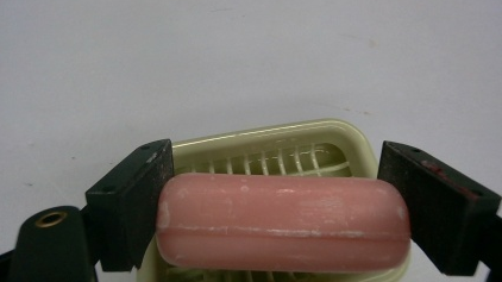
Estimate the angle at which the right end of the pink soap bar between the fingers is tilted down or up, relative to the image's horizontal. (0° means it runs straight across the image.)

1 degree up.

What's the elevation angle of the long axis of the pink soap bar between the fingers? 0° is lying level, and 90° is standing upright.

4 degrees.

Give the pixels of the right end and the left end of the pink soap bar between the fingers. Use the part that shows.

(409, 221) and (156, 226)

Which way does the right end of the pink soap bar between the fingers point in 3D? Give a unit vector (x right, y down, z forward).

(1.00, -0.02, 0.00)

